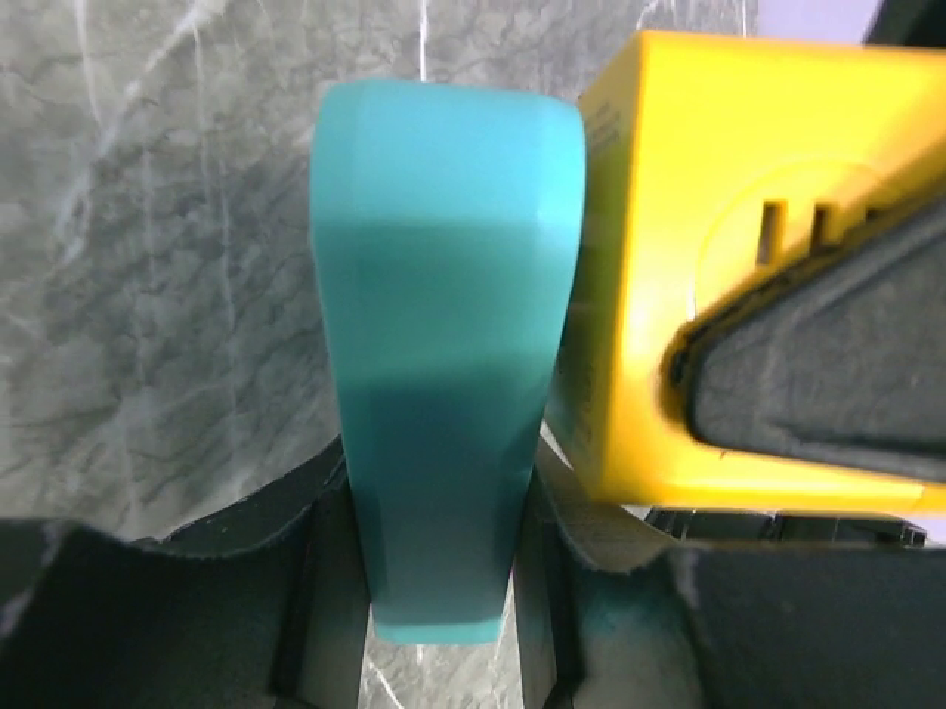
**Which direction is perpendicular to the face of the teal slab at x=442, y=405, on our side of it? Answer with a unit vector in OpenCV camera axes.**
x=0.04, y=0.64, z=-0.76

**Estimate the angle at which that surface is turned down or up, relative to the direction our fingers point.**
10° up.

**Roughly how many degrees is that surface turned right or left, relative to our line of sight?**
0°.

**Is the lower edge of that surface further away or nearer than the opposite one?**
Further away.

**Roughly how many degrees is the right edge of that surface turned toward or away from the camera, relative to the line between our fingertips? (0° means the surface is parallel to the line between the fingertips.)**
3° away.

